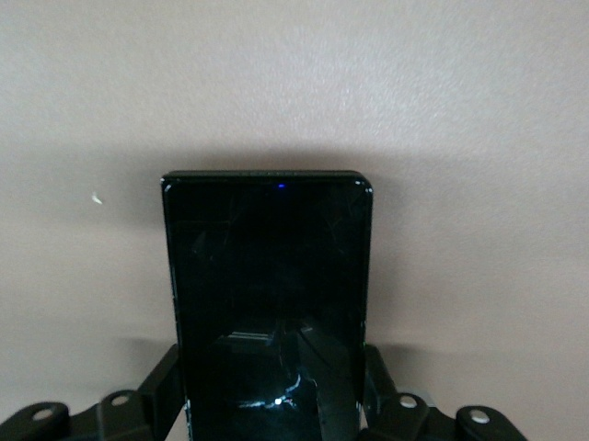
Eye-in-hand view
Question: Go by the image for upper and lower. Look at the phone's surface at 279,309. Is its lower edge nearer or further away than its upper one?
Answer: Further away

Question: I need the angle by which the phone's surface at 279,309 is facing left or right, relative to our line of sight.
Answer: 4 degrees left

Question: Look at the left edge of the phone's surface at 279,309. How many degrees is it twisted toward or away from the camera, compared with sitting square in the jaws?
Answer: 1 degree away

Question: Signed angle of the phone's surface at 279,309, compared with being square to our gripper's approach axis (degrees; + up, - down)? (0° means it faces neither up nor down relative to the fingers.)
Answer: -9

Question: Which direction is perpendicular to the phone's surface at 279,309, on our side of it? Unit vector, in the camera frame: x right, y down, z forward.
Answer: (-0.02, 0.22, -0.97)

